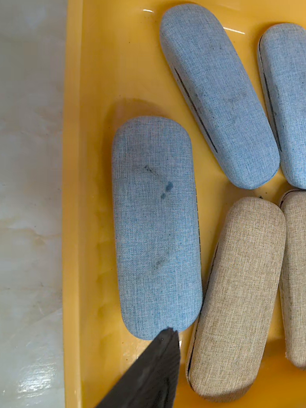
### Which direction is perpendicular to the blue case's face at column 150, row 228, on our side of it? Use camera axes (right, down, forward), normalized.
(-0.14, -0.03, -0.99)

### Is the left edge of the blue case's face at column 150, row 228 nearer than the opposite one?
No

